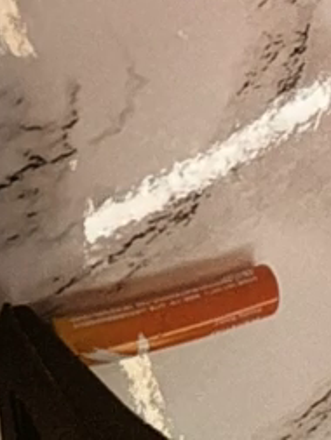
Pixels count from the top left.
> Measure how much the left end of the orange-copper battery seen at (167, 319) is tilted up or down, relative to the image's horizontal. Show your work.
Ends: left (56, 346); right (277, 284)
Result: 16 degrees down
